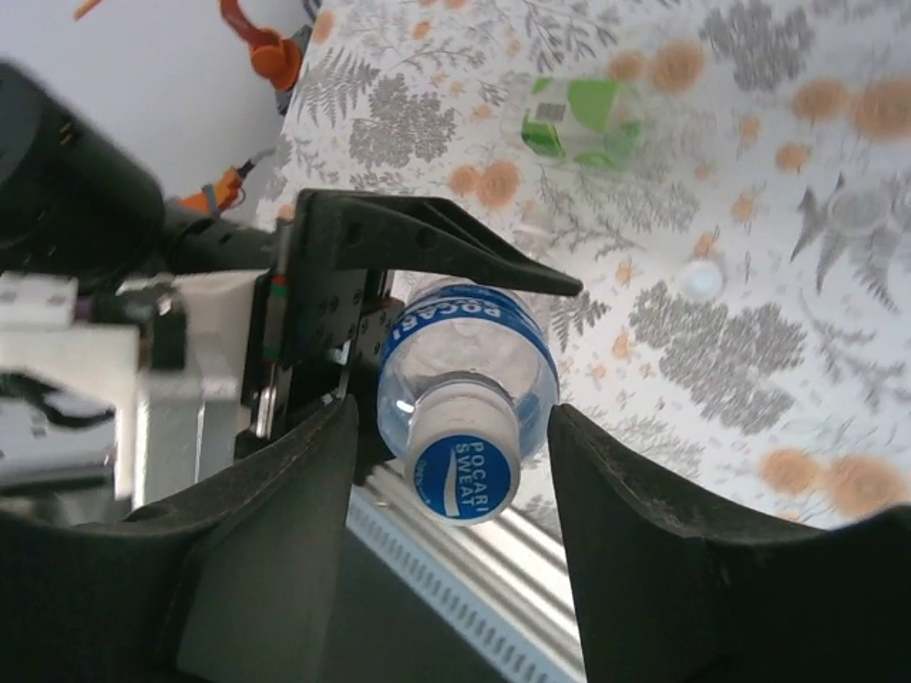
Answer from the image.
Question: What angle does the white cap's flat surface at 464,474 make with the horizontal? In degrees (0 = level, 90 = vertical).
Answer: 38°

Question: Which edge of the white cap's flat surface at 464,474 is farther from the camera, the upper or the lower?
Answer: lower

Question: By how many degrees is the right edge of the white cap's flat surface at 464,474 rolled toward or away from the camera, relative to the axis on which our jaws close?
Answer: 3° toward

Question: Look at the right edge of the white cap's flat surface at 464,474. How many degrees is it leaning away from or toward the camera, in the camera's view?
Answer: 3° toward

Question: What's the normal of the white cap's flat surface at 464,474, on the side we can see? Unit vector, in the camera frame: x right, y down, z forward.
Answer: x=-0.06, y=0.25, z=-0.97

